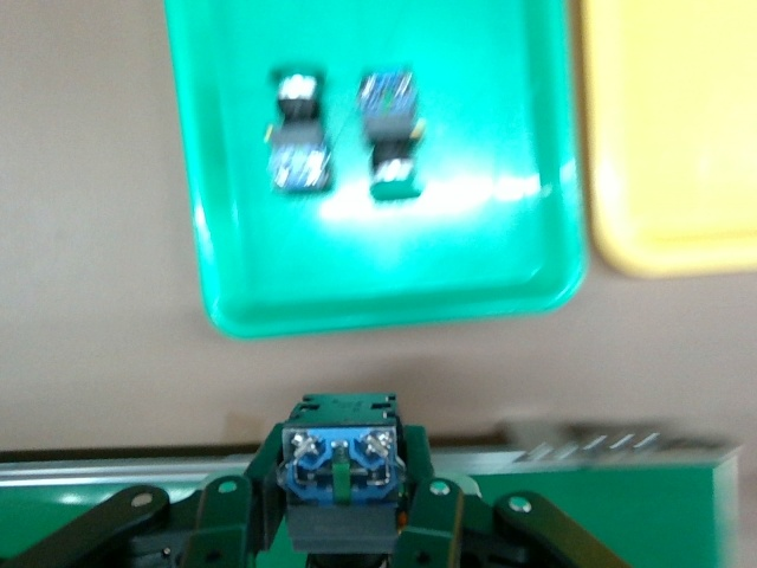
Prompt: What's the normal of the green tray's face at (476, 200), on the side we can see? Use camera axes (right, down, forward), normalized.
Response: (-0.09, 0.06, -0.99)

